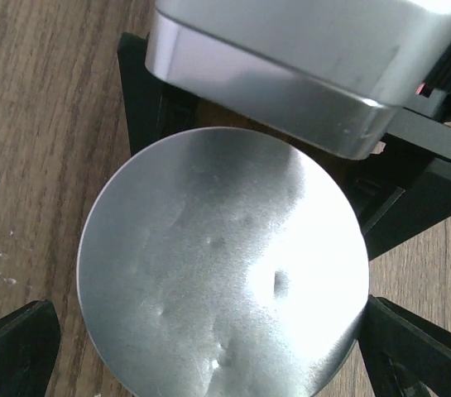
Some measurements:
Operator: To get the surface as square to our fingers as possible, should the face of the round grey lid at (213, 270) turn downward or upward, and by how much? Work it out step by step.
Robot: Normal (right, down, forward): (0.08, -0.29, -0.96)
Fingers: (-0.05, -0.41, 0.91)
Result: Turn it downward by 41 degrees.
